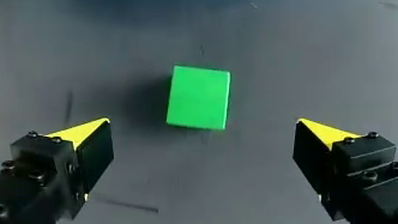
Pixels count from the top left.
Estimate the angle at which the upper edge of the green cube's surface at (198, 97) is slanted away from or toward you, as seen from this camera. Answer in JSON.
{"direction": "away", "degrees": 4}
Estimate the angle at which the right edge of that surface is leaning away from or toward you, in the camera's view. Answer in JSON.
{"direction": "away", "degrees": 3}
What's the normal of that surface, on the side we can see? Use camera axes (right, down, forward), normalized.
(0.06, -0.01, -1.00)
